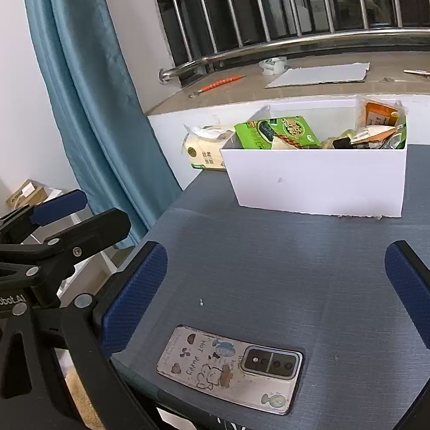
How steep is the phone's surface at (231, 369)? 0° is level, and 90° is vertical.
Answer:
1°
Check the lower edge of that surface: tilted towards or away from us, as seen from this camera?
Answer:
Towards
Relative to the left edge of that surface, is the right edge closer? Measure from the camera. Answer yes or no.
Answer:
Yes
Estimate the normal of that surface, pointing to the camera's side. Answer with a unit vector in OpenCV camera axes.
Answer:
(-0.33, -0.72, -0.61)
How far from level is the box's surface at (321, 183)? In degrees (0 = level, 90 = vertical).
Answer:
90°
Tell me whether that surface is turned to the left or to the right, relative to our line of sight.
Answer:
Left
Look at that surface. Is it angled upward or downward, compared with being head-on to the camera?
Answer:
Down
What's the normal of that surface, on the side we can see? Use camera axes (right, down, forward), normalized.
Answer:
(-0.50, 0.67, -0.54)
